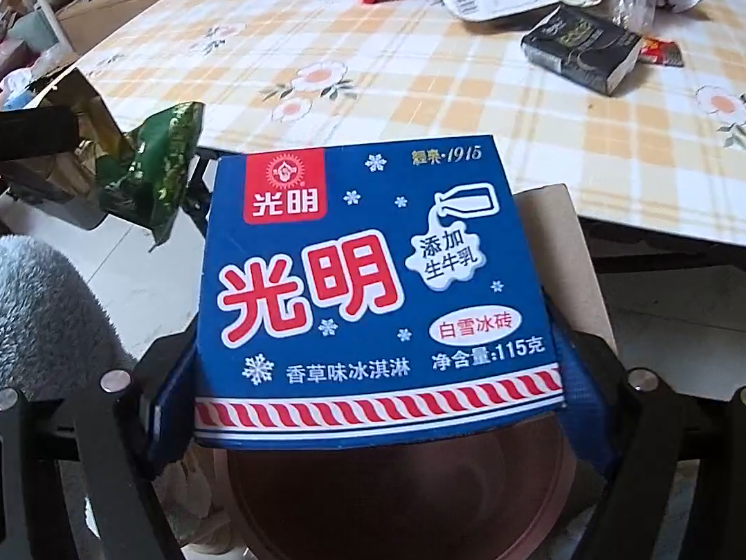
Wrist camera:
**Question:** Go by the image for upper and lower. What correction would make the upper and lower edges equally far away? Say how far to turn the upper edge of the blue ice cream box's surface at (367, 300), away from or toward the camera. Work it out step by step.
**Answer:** Normal (right, down, forward): [-0.02, -0.38, -0.93]
Result: Turn it toward the camera by 20 degrees.

